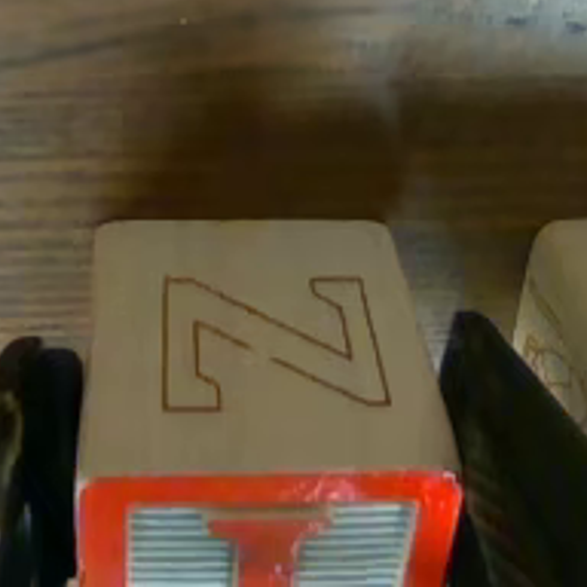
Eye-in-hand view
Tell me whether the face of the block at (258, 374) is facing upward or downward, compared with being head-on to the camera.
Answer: up
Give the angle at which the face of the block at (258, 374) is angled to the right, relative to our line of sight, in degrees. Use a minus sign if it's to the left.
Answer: 3
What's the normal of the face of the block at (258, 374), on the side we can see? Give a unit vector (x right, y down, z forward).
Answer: [0.06, -0.73, -0.68]
